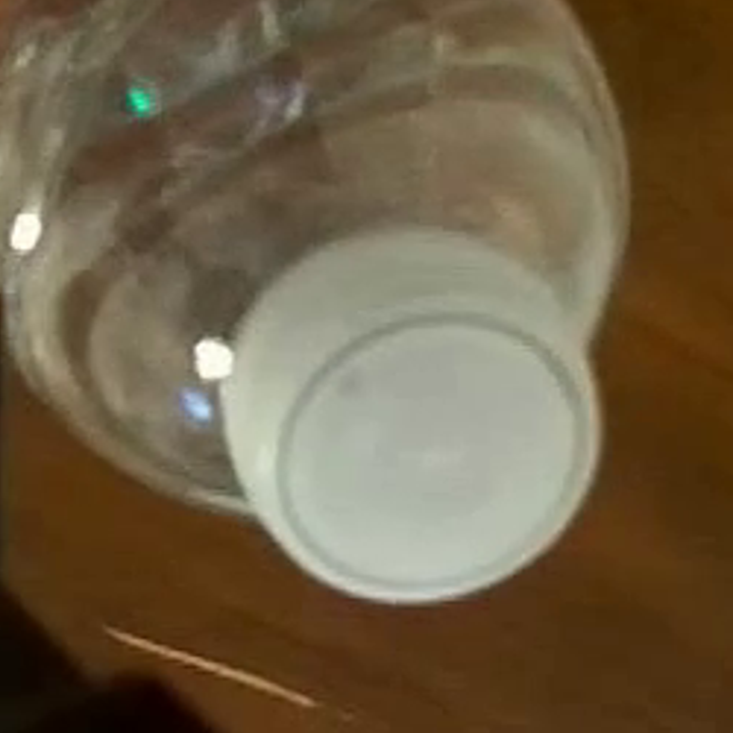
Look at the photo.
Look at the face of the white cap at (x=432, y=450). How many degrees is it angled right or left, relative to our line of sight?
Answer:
20° right.
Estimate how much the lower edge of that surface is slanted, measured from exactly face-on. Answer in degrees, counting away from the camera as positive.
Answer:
29
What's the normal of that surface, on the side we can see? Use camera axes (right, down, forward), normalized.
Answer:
x=0.29, y=0.42, z=-0.86
